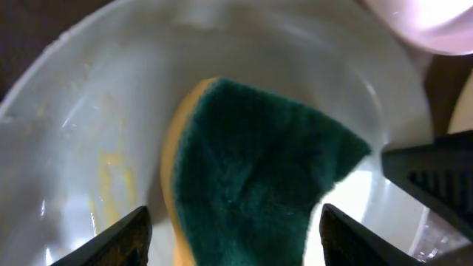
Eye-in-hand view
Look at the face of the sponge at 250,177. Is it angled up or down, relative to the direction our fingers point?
up
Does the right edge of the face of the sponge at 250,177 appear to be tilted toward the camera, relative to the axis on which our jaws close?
no
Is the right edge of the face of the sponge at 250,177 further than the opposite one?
yes
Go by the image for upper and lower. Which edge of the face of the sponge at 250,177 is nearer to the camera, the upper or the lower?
the upper edge
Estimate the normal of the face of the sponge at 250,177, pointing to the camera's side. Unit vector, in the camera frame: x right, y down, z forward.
[0.15, 0.18, -0.97]
